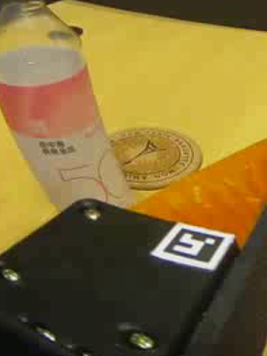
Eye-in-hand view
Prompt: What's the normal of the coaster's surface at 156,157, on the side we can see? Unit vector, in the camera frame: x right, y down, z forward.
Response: (-0.19, -0.75, -0.64)

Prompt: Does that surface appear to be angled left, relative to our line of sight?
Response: Yes

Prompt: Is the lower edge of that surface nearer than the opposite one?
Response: Yes

